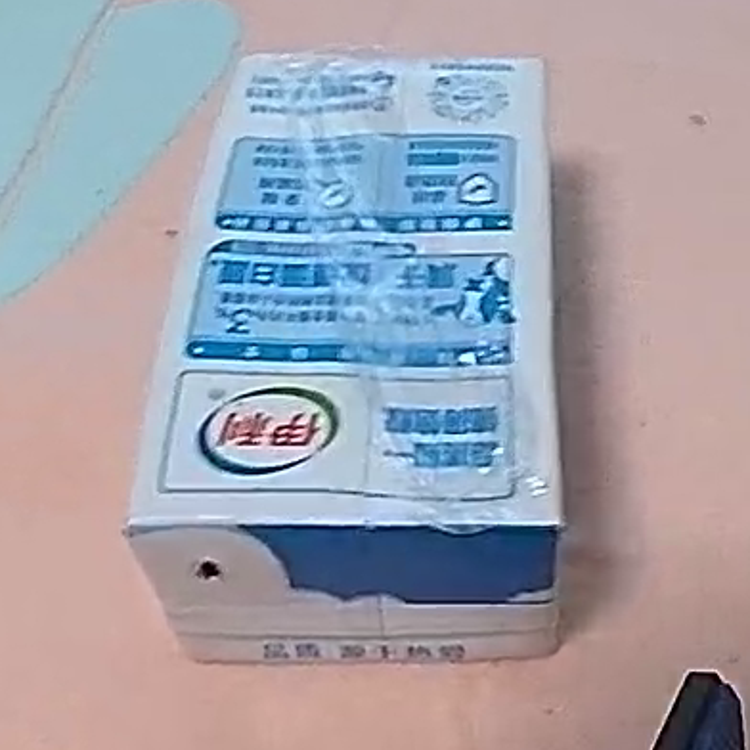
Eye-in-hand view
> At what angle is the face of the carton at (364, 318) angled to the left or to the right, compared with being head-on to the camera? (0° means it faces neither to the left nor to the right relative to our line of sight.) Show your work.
Normal (right, down, forward): [-0.06, -0.62, -0.78]
Result: to the left by 5°
